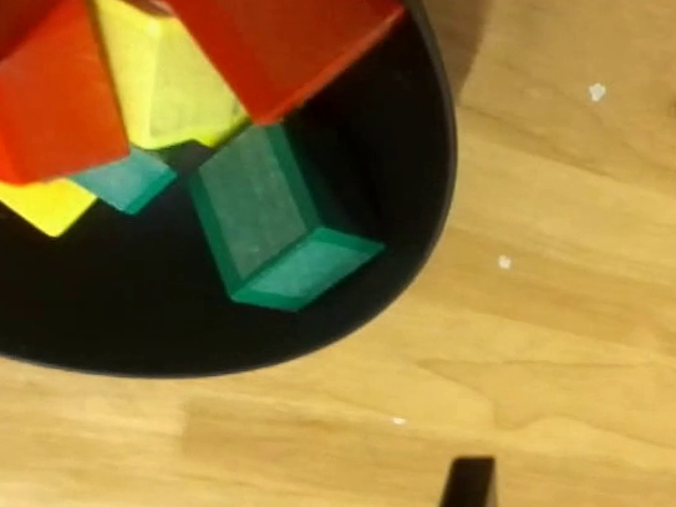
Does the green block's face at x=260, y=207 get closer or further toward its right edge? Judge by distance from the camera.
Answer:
Closer
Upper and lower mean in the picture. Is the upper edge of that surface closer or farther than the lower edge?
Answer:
Farther
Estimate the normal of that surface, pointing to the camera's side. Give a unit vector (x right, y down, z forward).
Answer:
x=-0.47, y=-0.28, z=-0.84
